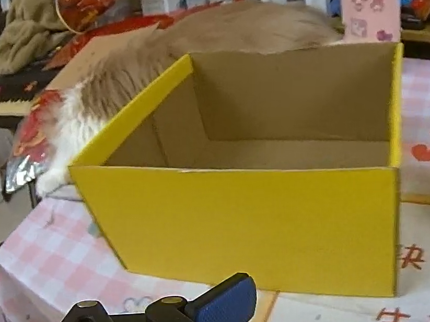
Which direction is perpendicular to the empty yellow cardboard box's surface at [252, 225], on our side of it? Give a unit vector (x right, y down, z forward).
[-0.37, 0.59, -0.71]

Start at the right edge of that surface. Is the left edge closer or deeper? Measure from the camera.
deeper

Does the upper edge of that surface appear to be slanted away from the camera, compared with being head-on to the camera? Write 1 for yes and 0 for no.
0

